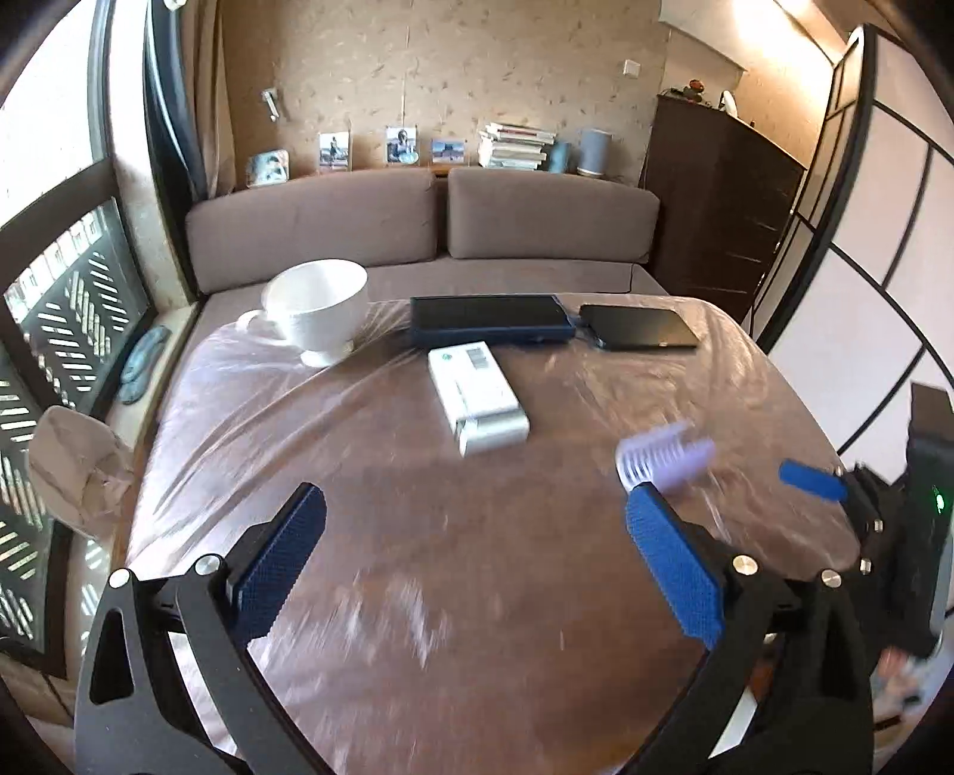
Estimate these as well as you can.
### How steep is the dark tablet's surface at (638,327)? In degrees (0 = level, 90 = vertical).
1 deg

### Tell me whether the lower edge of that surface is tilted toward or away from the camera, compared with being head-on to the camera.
Toward

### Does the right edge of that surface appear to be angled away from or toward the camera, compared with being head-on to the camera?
Away

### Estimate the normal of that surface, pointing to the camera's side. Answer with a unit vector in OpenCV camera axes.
x=0.09, y=-0.68, z=-0.73

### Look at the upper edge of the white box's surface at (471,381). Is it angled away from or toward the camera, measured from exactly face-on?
Away

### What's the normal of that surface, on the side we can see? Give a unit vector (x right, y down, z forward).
x=0.08, y=-0.70, z=-0.71

